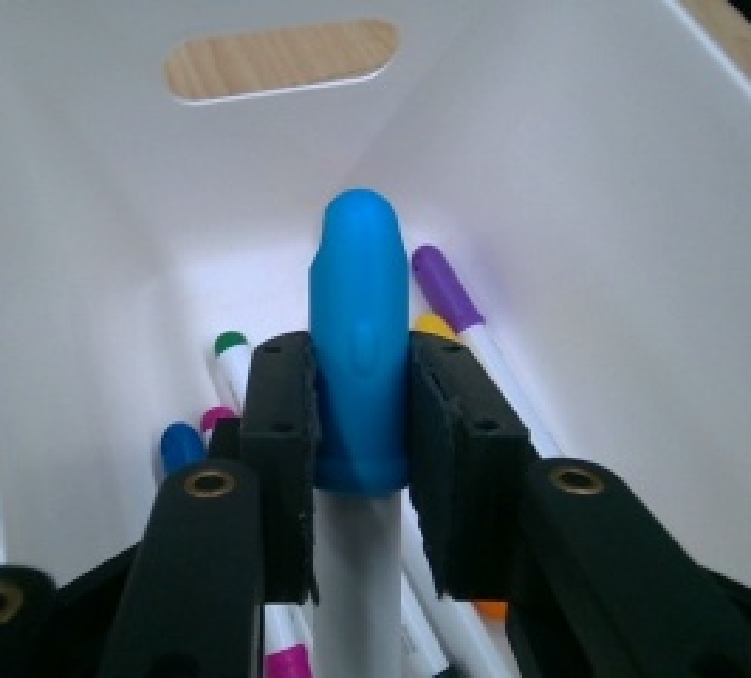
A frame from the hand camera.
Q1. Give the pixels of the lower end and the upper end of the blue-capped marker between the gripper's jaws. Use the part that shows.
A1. (359, 495) and (365, 190)

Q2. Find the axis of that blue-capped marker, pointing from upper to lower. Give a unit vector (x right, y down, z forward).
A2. [-0.01, 0.96, -0.27]

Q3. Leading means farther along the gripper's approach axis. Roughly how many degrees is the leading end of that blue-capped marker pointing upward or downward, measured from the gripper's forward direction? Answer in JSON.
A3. {"direction": "up", "degrees": 56}

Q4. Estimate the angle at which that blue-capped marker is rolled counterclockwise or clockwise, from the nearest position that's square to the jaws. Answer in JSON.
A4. {"direction": "CW", "degrees": 3}

